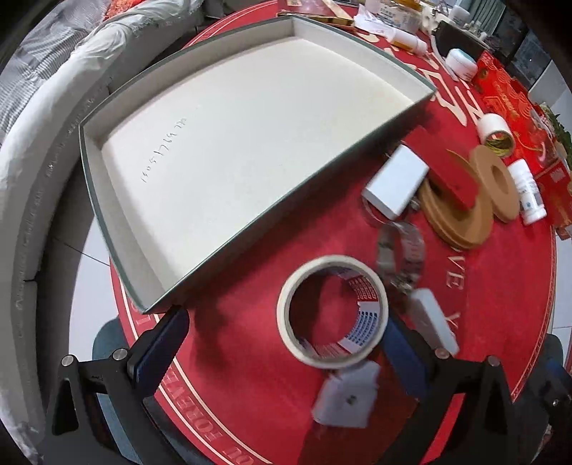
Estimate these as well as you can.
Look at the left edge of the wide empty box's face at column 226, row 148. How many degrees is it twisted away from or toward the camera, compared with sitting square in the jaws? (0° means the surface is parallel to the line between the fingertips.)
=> away from the camera by 1 deg
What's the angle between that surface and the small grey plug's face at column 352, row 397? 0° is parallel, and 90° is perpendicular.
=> 6 deg
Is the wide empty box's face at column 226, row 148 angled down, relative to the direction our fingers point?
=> no
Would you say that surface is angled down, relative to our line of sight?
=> no
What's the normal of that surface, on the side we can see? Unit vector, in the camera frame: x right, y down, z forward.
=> [0.02, -0.29, -0.96]
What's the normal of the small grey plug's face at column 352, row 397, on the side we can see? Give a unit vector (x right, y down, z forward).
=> [0.05, -0.39, -0.92]
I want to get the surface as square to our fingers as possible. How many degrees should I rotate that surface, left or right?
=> turn it left by 1 deg
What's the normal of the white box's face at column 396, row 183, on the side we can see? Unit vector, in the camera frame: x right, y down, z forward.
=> [0.00, -0.25, -0.97]
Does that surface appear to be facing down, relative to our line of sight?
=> no
